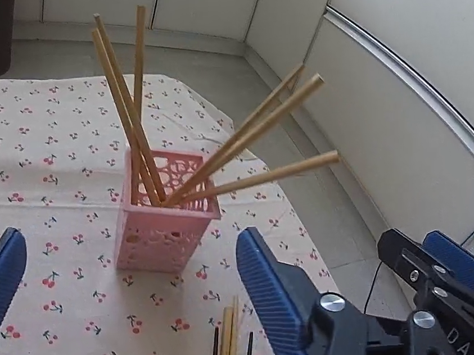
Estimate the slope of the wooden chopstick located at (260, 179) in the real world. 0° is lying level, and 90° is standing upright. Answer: 52 degrees
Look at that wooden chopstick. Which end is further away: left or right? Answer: the left end
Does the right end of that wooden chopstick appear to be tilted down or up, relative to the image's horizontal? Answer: up
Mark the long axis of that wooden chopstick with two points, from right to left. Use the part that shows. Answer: (339, 155) and (180, 200)
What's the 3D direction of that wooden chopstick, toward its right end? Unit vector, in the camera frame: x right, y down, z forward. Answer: x=0.80, y=-0.22, z=-0.55
